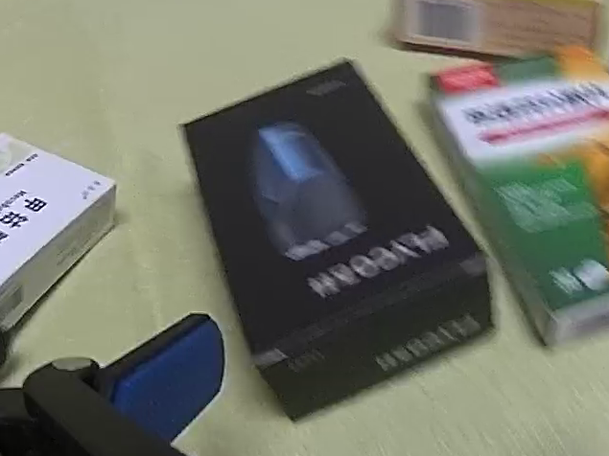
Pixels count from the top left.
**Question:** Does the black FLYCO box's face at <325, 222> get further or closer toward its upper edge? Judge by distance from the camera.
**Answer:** Further.

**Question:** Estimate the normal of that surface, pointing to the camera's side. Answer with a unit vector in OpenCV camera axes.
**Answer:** x=-0.27, y=-0.64, z=-0.72

